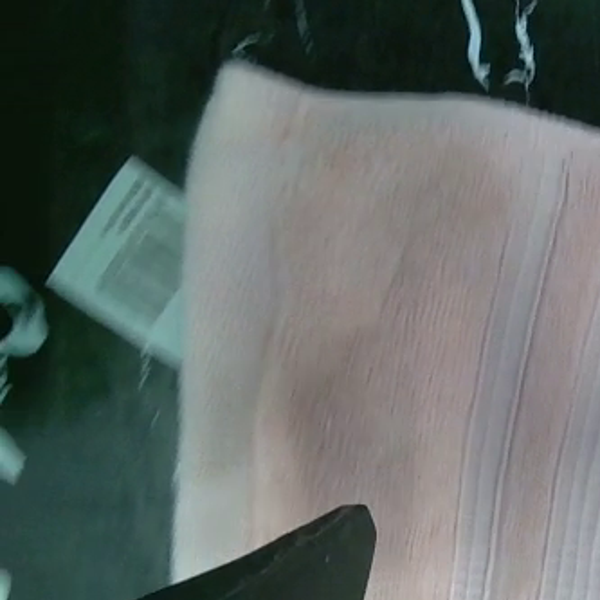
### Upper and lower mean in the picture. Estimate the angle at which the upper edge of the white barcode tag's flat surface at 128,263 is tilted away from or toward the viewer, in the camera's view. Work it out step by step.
Normal (right, down, forward): [-0.20, 0.12, -0.97]
Result: 6° toward

